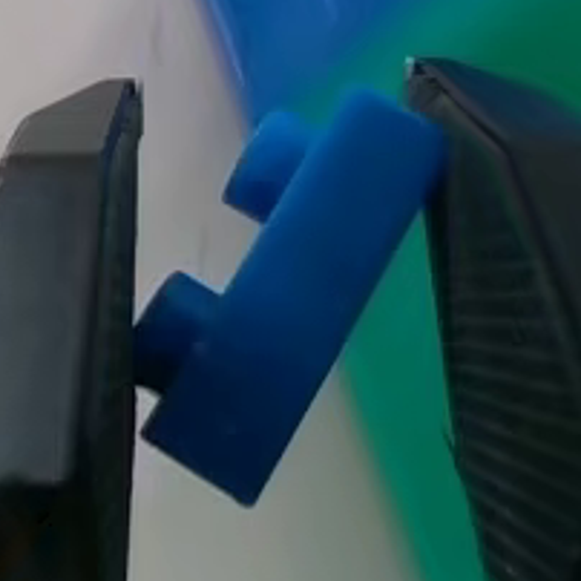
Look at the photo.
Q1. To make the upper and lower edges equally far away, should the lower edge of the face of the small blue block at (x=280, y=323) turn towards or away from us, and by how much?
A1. turn it towards us by 7°

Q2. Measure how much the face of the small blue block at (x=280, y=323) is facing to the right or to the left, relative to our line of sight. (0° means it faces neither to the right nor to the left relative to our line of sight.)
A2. right by 10°

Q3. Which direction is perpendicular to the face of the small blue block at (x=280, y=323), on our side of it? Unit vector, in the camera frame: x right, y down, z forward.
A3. (0.17, 0.09, -0.98)

